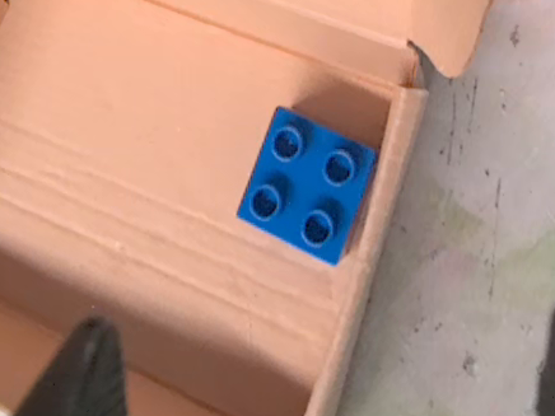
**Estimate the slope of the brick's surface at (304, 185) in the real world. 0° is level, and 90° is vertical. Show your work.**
Normal (right, down, forward): (-0.22, 0.03, -0.98)
Up: (-0.23, 0.08, -0.97)
Result: 3°

